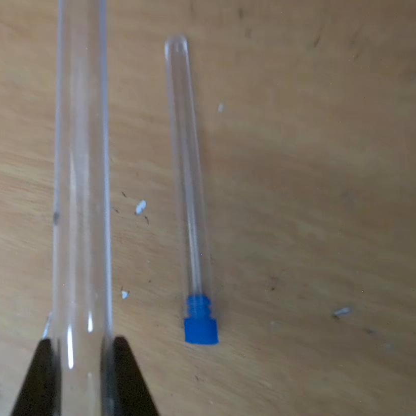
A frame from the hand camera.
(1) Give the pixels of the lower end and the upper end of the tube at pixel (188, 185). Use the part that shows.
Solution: (202, 344) and (176, 35)
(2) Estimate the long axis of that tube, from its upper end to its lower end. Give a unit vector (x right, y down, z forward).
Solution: [0.08, 0.98, -0.16]
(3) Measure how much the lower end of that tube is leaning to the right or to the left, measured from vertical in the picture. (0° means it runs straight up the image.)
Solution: right by 5 degrees
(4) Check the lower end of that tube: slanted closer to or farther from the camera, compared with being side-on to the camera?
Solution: closer
